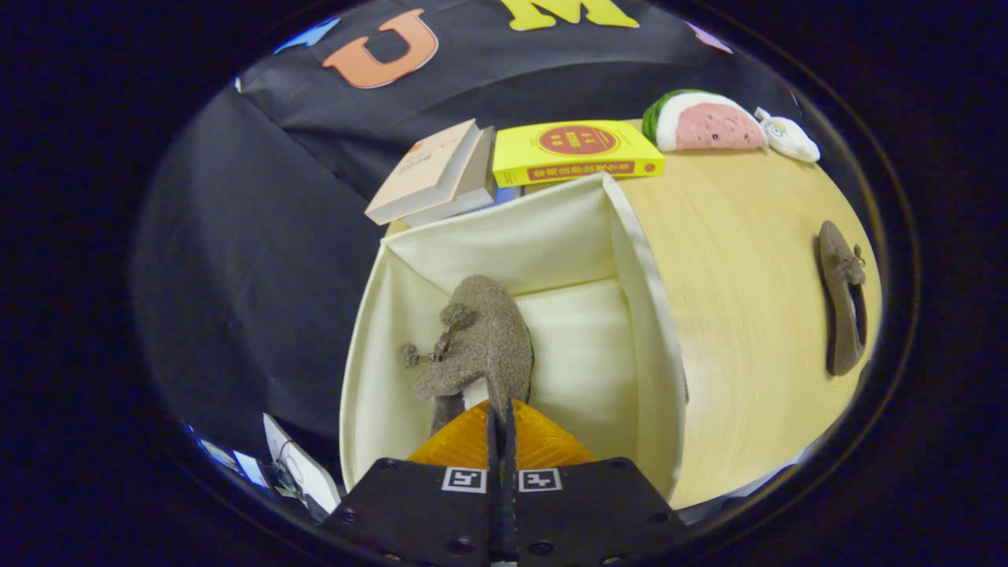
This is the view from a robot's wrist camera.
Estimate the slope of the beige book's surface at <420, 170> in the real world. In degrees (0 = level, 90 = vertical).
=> 1°.
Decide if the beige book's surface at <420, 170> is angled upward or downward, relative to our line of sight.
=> Upward.
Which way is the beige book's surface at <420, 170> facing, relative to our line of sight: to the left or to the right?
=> To the left.
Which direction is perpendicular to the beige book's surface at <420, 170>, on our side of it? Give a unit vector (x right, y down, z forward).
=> (-0.38, -0.43, -0.82)
